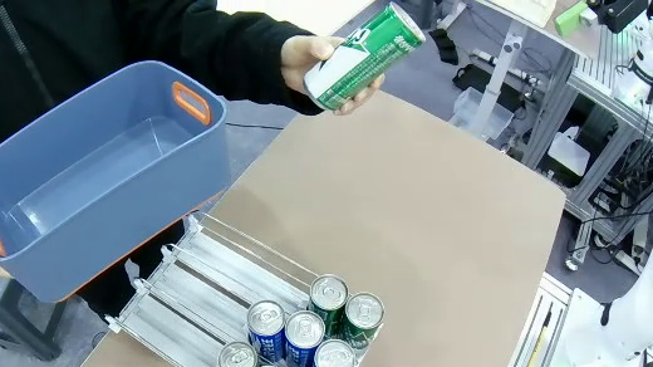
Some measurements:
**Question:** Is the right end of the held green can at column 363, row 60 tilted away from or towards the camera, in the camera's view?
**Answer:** towards

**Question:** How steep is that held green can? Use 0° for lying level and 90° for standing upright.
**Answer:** 46 degrees

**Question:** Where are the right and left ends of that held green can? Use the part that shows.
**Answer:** column 412, row 19 and column 314, row 102

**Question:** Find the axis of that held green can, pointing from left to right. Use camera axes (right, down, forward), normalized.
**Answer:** (0.72, -0.56, -0.40)

